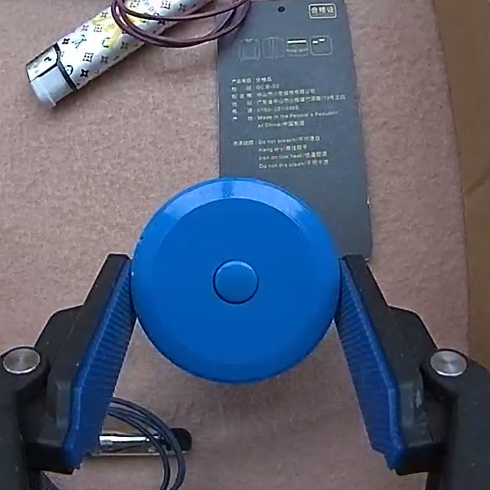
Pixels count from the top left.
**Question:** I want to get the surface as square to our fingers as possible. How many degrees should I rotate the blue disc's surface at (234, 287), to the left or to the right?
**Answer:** turn it 2 deg to the right

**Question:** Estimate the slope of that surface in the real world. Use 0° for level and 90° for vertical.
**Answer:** 9 deg

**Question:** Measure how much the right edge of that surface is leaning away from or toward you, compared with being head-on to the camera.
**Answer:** 1 deg toward me

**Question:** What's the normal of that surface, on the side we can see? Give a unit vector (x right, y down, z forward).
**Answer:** [0.00, 0.03, -1.00]

